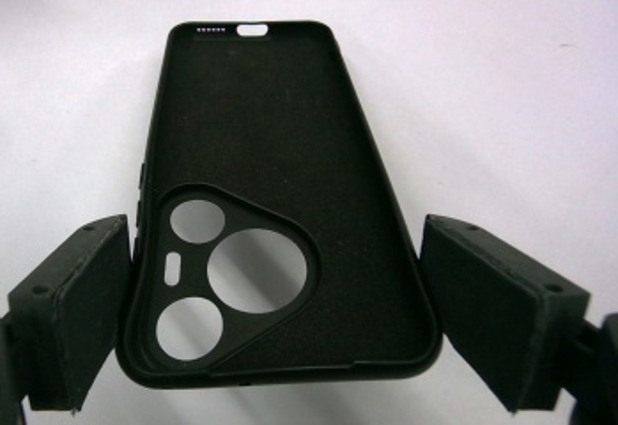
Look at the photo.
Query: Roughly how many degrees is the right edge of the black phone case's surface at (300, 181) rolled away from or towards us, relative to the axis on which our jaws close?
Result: Towards by 2 degrees.
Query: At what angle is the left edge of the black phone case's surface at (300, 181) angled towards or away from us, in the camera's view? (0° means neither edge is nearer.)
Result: Towards by 7 degrees.
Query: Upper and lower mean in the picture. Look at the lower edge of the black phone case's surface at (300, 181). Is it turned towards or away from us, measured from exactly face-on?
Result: Towards.
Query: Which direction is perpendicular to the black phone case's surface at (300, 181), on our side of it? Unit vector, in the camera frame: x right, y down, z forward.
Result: [0.12, -0.59, -0.80]
